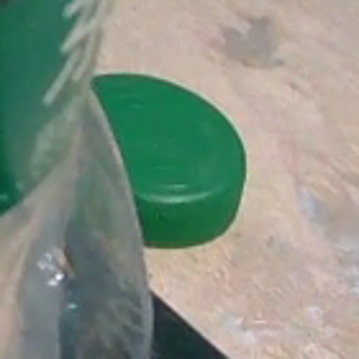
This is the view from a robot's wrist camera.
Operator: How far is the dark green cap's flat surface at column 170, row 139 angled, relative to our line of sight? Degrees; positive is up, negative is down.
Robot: 46
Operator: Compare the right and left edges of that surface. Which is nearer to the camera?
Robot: Left.
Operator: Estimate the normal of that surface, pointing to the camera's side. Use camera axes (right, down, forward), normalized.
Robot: x=0.24, y=-0.67, z=-0.70
